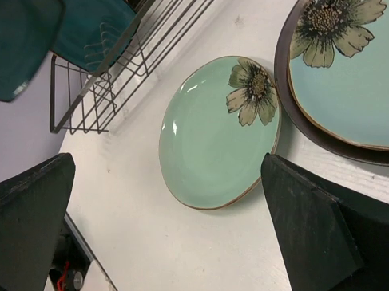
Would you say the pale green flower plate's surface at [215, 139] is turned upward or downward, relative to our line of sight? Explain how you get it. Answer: Normal (right, down, forward): (-0.72, -0.22, -0.66)
Result: upward
